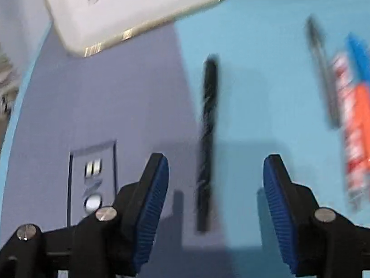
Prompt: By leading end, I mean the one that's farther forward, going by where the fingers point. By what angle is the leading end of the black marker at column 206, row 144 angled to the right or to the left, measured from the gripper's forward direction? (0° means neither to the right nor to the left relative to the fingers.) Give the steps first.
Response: Ends: upper column 212, row 56; lower column 201, row 232
Axis, lower to upper (right, down, forward): x=0.10, y=-0.87, z=0.49
Fingers: x=0.10, y=-0.42, z=0.90
Result: To the right by 2°.

